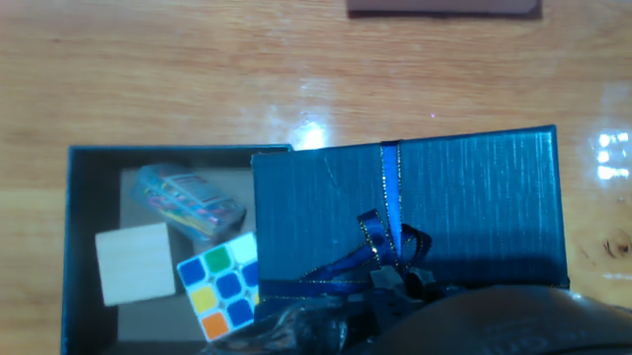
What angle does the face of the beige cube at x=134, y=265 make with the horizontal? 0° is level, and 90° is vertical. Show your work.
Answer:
Normal (right, down, forward): (0.01, -0.11, -0.99)
Up: (-0.03, -0.08, -1.00)
Result: 3 deg
